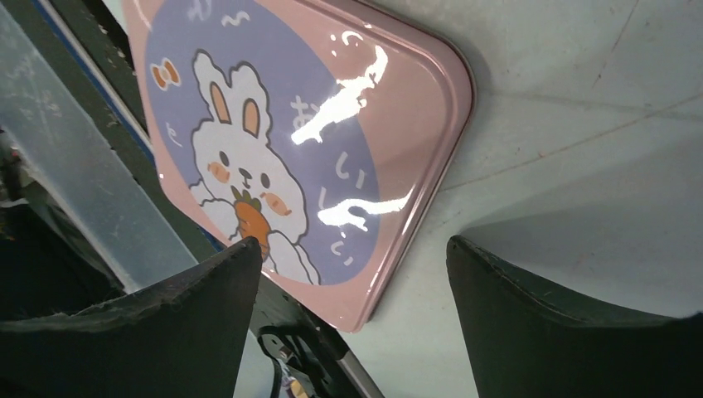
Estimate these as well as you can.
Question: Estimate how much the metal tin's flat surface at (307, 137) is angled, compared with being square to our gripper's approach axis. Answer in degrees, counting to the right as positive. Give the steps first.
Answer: Normal (right, down, forward): x=-0.56, y=0.50, z=-0.66
Fingers: x=0.01, y=-0.77, z=0.64
Result: -34

